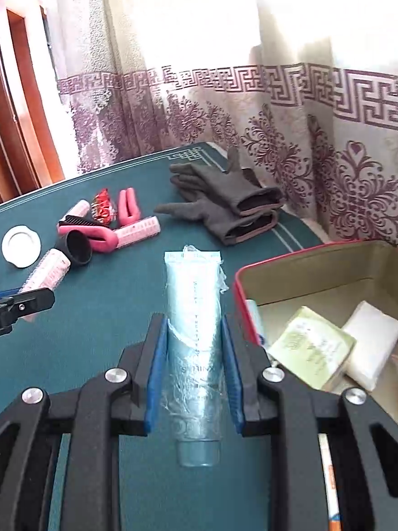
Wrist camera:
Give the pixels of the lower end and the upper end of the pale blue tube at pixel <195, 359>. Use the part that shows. <197, 466> and <193, 249>
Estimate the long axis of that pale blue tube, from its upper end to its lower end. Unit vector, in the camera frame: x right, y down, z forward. [0.02, 0.94, -0.34]
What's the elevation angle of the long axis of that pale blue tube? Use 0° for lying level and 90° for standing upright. 27°
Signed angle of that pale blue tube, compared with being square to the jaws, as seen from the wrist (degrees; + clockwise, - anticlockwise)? -1
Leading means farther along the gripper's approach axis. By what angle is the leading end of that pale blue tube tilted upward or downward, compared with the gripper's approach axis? up by 53°
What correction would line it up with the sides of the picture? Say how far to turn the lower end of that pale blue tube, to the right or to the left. turn it left by 1°
